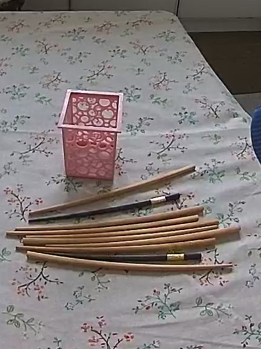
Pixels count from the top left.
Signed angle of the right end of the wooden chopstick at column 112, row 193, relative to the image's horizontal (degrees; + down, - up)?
-16
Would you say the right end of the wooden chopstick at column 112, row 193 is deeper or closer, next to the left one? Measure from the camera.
Deeper
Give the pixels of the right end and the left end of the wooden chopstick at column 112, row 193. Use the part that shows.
column 195, row 167 and column 28, row 214
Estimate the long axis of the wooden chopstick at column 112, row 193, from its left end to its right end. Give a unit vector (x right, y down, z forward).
[0.92, -0.27, 0.29]
